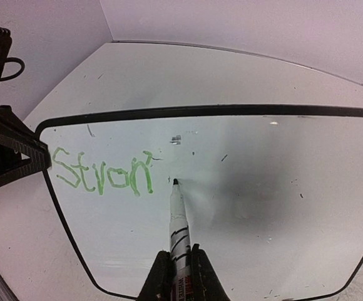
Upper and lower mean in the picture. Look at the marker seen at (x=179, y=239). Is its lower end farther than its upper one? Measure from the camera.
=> Nope
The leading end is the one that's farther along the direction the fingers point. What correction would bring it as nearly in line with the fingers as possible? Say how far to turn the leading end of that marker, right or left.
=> Turn it right by 3 deg
